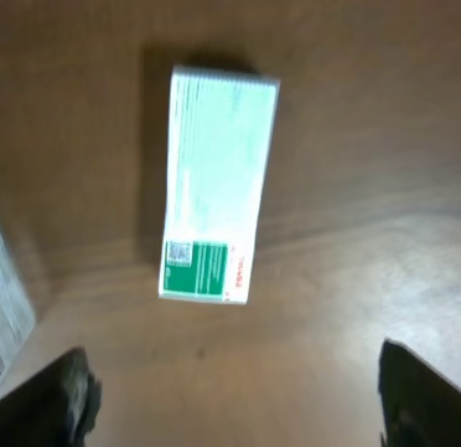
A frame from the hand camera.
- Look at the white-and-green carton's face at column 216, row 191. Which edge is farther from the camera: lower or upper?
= Lower.
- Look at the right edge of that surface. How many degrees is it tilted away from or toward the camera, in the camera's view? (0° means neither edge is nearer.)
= 2 degrees away.
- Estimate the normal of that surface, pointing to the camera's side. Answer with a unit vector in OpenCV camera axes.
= (0.06, 0.33, -0.94)
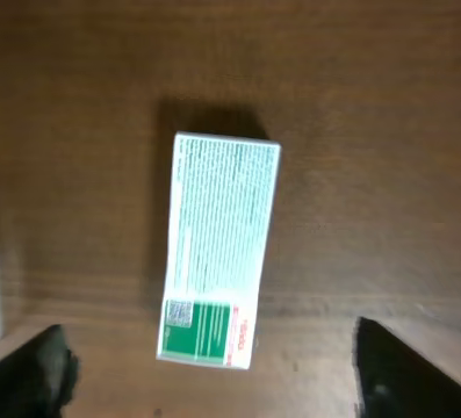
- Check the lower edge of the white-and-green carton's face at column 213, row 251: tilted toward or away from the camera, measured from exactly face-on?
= Away.
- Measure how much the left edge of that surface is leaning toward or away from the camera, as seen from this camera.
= 0 degrees.
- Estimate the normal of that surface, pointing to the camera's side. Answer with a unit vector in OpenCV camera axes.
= (0.05, 0.19, -0.98)
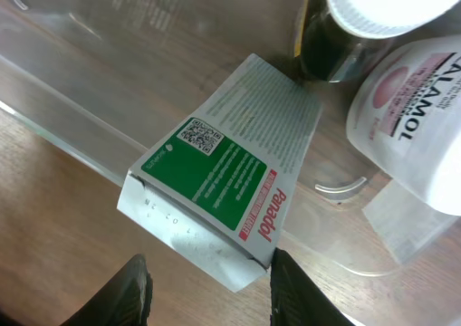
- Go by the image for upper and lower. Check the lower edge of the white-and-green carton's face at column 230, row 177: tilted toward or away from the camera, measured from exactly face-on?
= Toward.
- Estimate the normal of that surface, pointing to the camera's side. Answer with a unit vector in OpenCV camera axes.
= (0.42, -0.61, -0.67)
